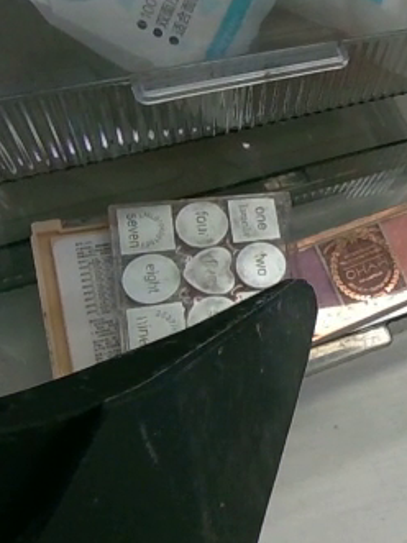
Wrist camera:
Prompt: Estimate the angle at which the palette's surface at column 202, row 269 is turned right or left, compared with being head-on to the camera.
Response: left by 1 degree

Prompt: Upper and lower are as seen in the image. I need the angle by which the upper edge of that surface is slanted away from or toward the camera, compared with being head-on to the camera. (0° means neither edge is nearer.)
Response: away from the camera by 13 degrees

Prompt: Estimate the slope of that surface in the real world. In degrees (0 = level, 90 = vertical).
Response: 4 degrees

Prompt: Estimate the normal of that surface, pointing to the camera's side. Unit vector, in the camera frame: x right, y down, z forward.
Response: (-0.02, -0.23, -0.97)

